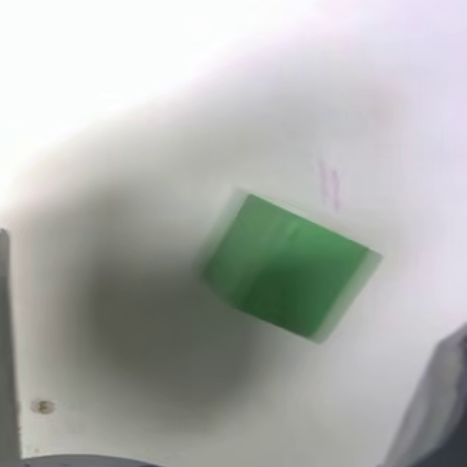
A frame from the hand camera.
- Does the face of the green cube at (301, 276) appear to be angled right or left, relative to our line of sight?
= Right.
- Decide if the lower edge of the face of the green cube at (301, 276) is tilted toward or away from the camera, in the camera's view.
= Away from the camera.
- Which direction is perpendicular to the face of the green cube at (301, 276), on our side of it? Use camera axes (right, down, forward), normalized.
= (0.38, 0.26, -0.89)
